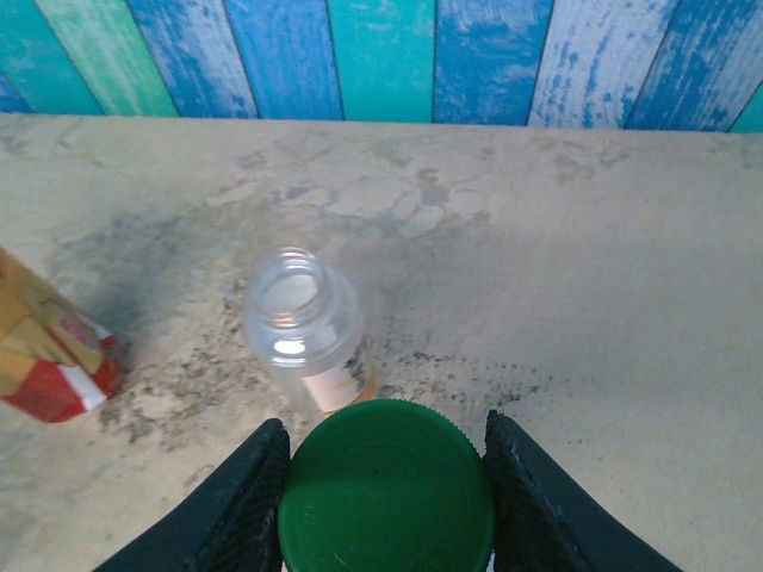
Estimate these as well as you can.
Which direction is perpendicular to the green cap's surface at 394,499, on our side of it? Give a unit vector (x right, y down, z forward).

(-0.06, -0.49, -0.87)

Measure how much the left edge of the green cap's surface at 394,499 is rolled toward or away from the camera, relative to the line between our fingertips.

2° away from the camera

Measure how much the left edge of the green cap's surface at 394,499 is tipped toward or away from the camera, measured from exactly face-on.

2° away from the camera

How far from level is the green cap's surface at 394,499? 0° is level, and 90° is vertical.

3°

